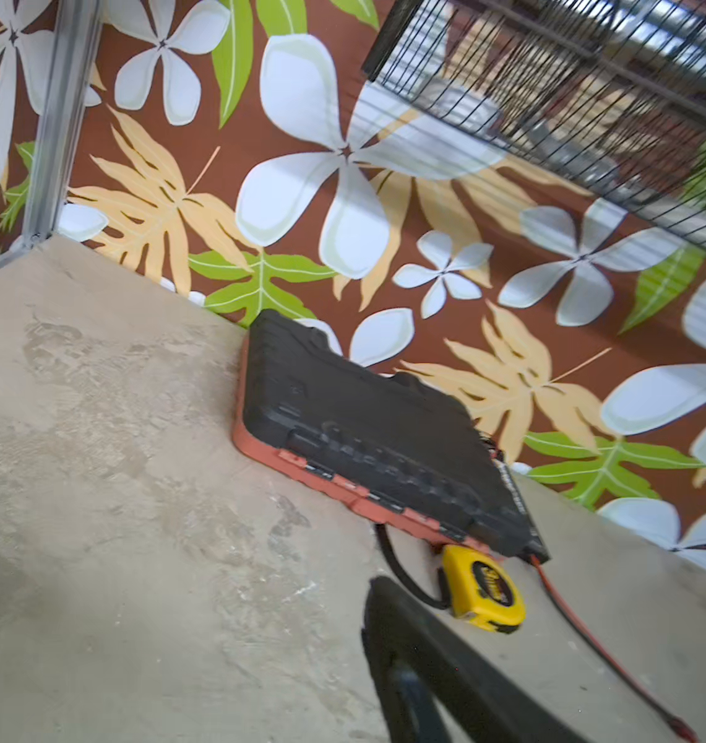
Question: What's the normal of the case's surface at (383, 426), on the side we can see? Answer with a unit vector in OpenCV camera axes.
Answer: x=0.56, y=-0.73, z=-0.40

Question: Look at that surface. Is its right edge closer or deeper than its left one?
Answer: Deeper.

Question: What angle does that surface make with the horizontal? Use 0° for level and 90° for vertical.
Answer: 0°.

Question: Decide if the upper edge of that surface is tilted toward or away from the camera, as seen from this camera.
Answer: Away from the camera.

